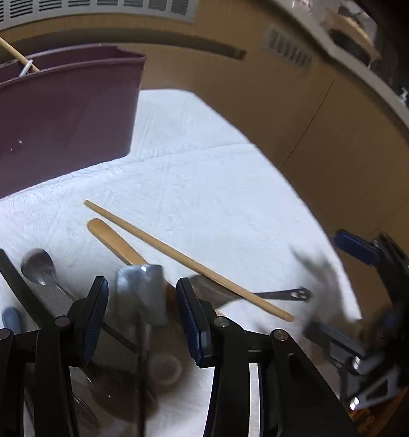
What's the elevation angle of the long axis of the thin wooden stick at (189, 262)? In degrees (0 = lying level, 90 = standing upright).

2 degrees.

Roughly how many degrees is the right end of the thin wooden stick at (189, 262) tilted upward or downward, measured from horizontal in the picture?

30 degrees downward.

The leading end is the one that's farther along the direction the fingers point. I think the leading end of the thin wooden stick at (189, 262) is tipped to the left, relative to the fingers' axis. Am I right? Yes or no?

Yes.

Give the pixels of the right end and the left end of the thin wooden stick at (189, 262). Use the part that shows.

(293, 320) and (84, 201)

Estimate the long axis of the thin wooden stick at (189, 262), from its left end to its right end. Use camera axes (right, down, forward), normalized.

[0.88, 0.48, 0.05]

